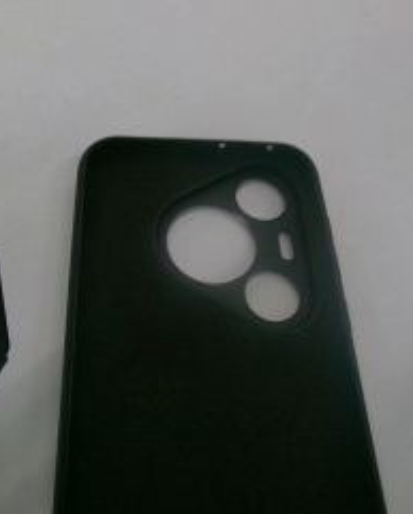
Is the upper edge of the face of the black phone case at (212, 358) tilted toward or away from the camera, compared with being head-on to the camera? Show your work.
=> Normal (right, down, forward): [0.17, -0.47, -0.86]
Result: Away
